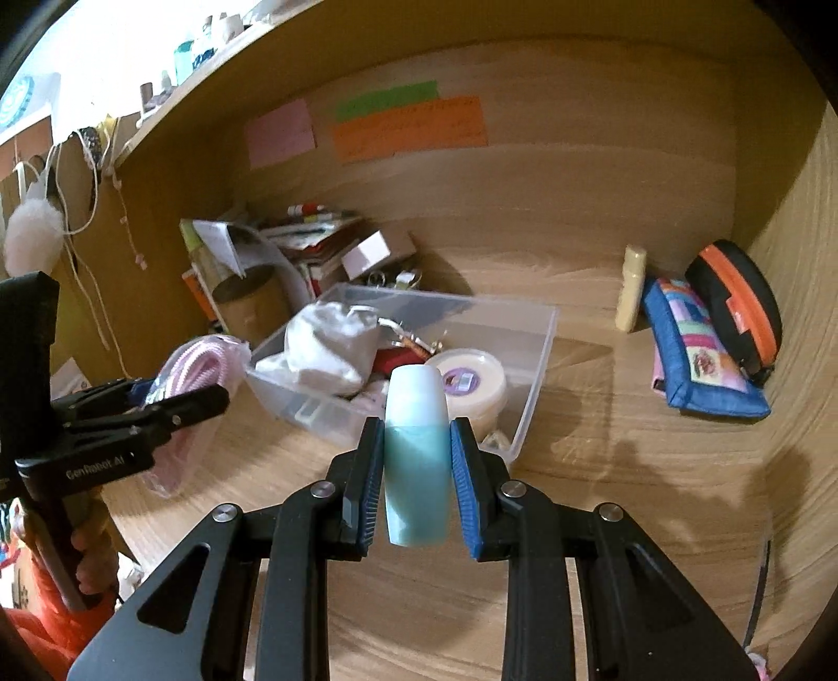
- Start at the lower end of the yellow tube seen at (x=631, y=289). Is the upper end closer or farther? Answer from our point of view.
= Closer.
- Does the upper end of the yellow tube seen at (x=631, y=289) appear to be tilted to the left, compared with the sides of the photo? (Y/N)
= N
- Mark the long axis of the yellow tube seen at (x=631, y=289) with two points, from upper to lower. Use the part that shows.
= (x=638, y=246) and (x=622, y=332)
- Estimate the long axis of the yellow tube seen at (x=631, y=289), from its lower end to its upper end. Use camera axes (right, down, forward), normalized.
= x=-0.17, y=-0.79, z=-0.59
